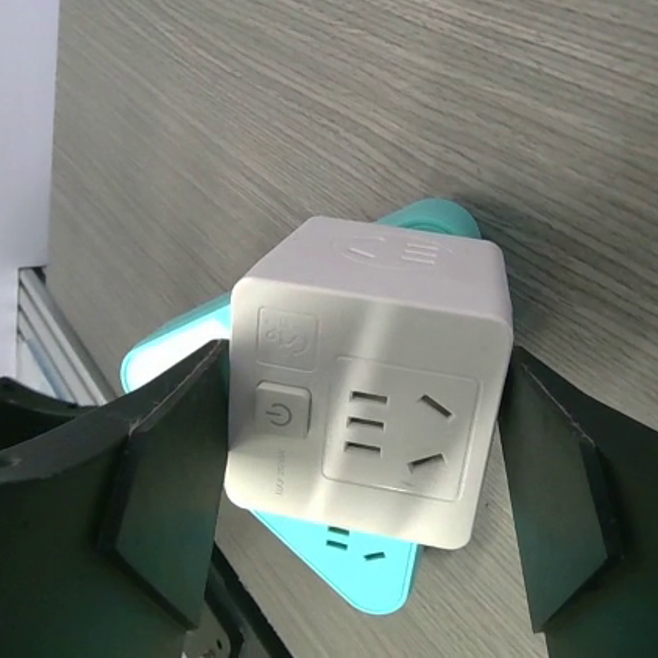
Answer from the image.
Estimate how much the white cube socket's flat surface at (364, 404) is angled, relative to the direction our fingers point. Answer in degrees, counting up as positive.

33

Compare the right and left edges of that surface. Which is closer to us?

right

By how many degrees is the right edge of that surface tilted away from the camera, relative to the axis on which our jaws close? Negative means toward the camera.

-7

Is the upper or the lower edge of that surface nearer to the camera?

upper

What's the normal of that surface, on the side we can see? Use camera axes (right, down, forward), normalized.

[-0.21, 0.36, -0.91]

